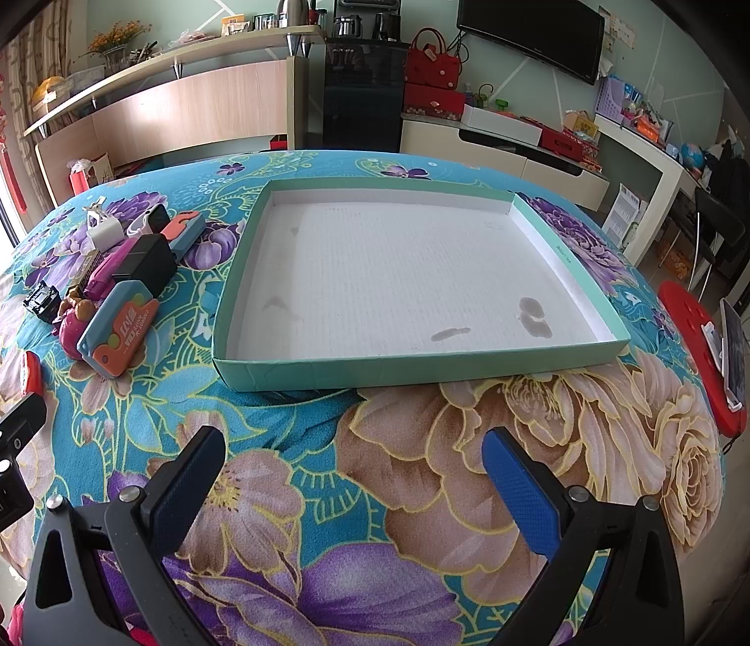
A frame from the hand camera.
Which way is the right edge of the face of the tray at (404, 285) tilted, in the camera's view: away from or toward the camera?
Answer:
away
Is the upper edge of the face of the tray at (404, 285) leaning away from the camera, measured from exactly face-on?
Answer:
yes
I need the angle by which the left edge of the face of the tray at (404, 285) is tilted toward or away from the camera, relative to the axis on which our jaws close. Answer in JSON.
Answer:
{"direction": "toward", "degrees": 2}
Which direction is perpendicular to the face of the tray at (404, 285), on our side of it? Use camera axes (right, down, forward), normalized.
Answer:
(0.09, -0.66, -0.75)
